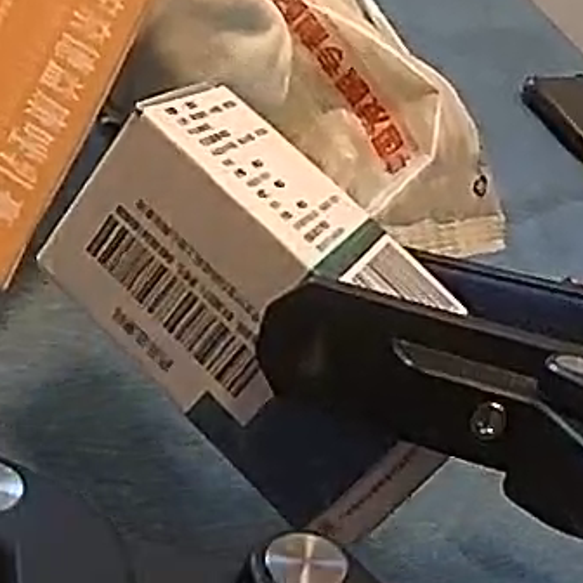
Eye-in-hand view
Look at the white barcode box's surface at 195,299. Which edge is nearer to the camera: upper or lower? upper
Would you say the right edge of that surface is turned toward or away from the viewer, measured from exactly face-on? toward
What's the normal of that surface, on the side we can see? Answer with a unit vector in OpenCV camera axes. [-0.28, 0.27, -0.92]
